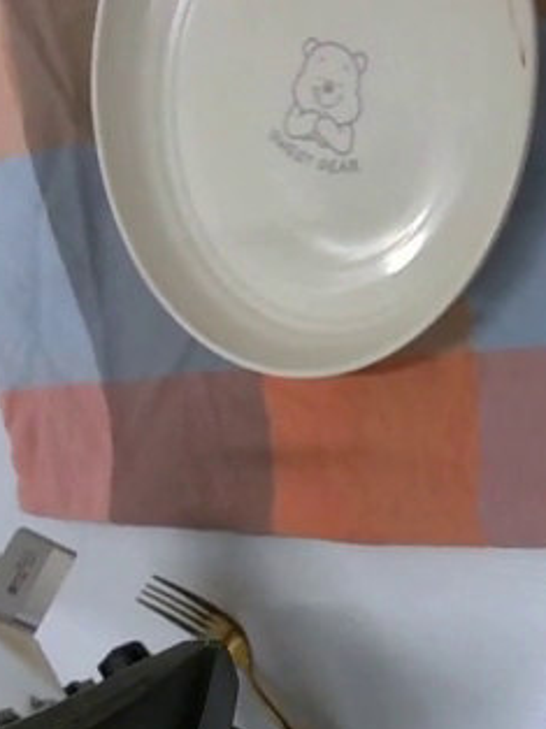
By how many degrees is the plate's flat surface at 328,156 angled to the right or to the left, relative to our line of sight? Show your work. Normal (right, down, forward): x=-0.67, y=0.05, z=-0.74
Result: To the left by 39°.
